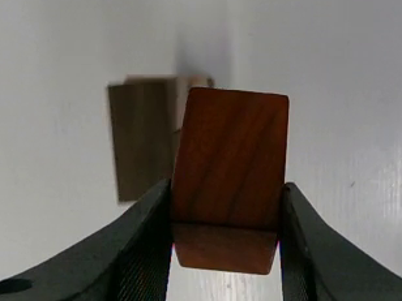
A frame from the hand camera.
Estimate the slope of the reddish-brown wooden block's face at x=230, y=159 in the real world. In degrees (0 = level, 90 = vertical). 20°.
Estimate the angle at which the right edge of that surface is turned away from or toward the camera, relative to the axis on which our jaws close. Toward the camera by 2°.
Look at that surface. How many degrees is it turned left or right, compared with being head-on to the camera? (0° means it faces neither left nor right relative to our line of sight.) Left by 4°.
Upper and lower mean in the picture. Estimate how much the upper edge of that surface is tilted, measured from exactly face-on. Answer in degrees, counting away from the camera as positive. 13
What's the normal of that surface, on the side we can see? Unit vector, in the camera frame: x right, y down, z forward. (-0.12, -0.23, -0.96)
